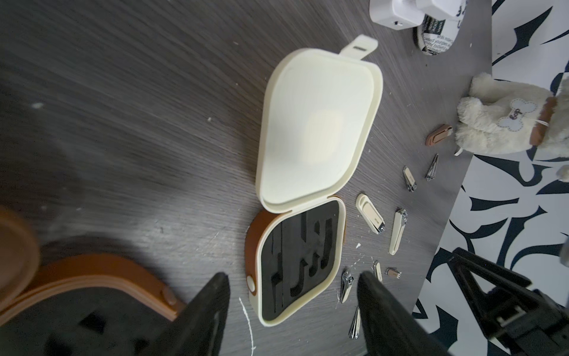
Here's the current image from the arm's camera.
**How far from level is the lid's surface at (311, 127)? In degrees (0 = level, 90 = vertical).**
11 deg

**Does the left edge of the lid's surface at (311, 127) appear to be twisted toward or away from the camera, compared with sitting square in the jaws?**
Toward

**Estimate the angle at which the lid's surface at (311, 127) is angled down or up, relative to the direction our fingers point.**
5 deg down

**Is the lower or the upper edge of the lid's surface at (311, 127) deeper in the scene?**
Lower

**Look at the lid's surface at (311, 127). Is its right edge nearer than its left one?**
No

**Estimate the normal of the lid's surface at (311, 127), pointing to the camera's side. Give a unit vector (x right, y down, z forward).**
[0.54, 0.46, -0.71]

